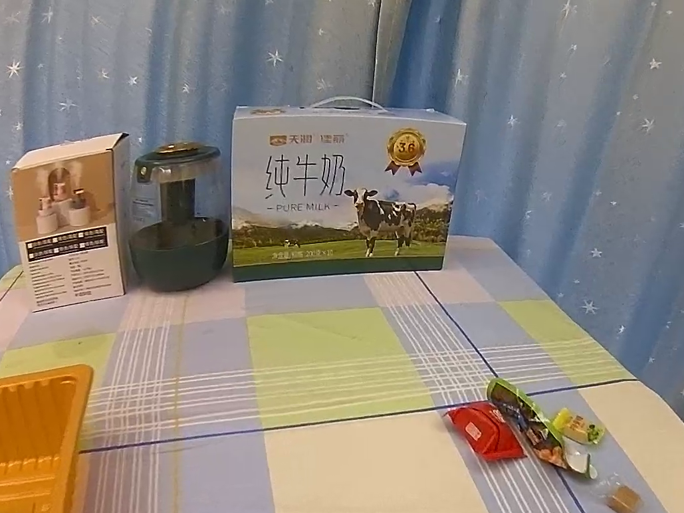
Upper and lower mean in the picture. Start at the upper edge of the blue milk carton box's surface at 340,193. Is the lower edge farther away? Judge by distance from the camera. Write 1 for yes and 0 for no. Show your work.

Normal (right, down, forward): [0.19, 0.35, -0.92]
Result: 1

